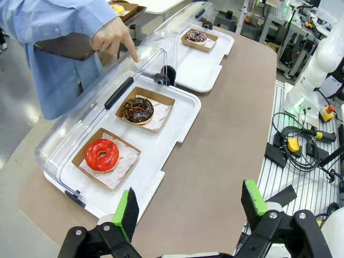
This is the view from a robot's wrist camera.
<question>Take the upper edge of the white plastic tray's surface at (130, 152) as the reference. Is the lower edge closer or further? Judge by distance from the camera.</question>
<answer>Closer.</answer>
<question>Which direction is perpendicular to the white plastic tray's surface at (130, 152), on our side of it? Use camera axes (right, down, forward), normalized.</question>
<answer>(0.09, -0.54, -0.84)</answer>
